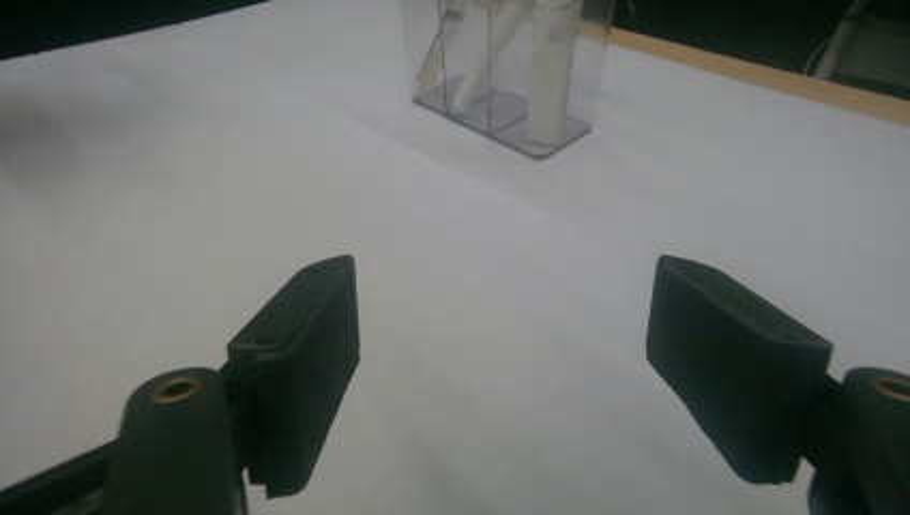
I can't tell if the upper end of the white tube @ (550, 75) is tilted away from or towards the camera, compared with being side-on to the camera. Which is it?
towards
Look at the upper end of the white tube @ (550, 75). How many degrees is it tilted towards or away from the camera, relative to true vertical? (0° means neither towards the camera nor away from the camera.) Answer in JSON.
{"direction": "towards", "degrees": 2}
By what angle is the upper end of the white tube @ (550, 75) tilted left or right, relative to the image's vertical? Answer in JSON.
{"direction": "right", "degrees": 7}
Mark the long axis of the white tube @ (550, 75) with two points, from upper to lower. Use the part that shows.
(559, 0) and (542, 143)
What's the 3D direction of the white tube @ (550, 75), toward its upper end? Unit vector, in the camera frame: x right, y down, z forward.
(-0.03, -0.70, -0.72)
